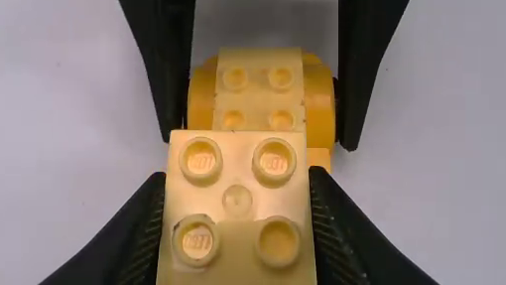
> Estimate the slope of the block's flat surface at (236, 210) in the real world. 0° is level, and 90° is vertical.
3°
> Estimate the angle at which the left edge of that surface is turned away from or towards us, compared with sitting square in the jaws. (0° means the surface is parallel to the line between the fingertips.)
Away from us by 3°
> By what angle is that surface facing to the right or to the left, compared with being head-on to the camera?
To the left by 4°
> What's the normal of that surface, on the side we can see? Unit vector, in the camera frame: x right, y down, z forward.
(-0.03, -0.28, -0.96)
